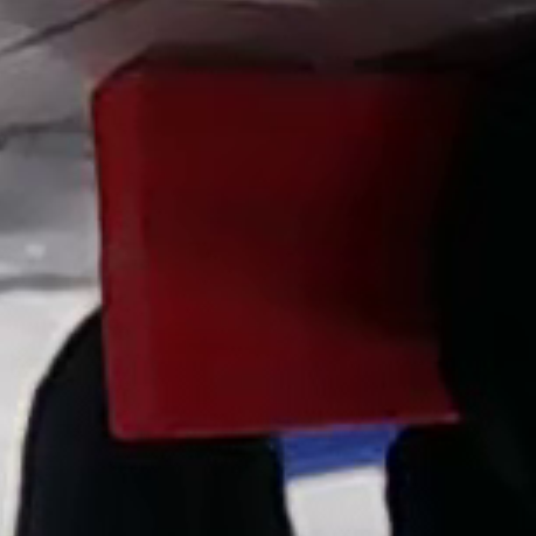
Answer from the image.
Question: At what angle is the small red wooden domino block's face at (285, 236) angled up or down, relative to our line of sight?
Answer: Down by 9 degrees.

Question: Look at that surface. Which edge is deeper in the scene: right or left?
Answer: Right.

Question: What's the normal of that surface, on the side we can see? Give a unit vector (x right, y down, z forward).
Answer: (0.27, 0.16, -0.95)

